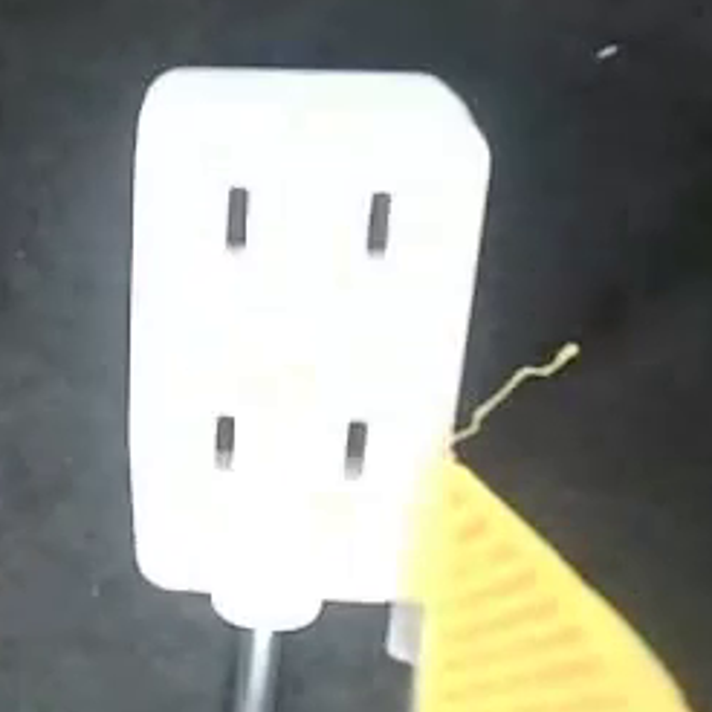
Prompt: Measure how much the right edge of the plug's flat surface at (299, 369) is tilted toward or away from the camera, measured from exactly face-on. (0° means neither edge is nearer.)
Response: 5° away

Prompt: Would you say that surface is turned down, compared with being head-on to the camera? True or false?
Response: True

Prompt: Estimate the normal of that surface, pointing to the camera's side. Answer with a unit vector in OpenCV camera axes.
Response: x=0.11, y=0.42, z=-0.90

